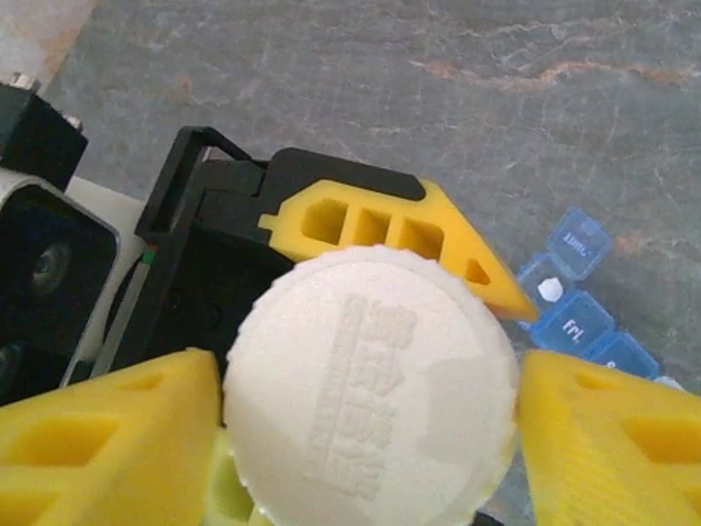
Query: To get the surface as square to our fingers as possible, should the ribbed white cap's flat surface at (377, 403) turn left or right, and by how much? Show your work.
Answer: Normal (right, down, forward): (-0.17, -0.13, -0.98)
Fingers: (0.02, -0.59, 0.81)
Result: turn it right by 11 degrees
